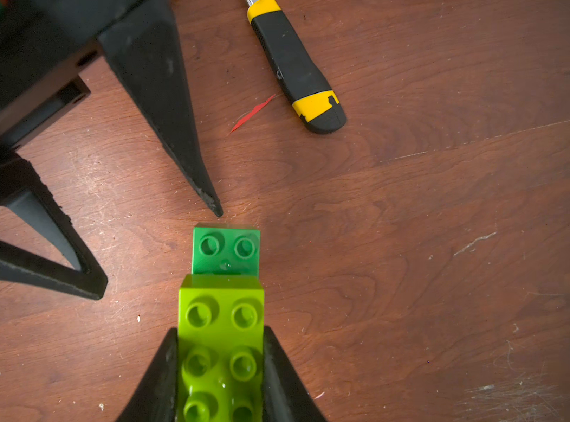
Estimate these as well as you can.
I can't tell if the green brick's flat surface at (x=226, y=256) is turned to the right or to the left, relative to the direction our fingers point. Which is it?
right

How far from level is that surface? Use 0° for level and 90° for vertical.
11 deg

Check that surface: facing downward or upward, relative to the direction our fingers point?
up

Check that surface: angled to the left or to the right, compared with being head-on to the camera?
right

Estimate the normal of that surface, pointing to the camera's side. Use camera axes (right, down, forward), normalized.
(0.45, -0.07, -0.89)

